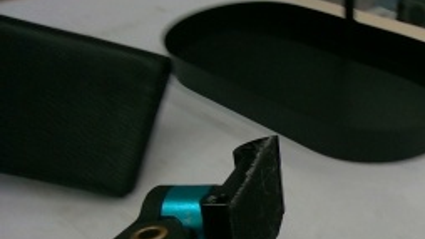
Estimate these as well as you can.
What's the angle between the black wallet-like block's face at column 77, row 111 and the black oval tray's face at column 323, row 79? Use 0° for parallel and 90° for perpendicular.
53 degrees

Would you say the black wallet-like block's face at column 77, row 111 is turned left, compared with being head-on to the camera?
yes

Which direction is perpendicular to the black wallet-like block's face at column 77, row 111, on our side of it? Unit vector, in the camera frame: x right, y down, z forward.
x=-0.25, y=-0.03, z=-0.97

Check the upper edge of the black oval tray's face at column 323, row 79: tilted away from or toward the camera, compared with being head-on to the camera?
away

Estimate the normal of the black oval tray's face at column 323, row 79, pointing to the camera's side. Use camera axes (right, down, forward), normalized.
x=-0.22, y=-0.81, z=-0.54

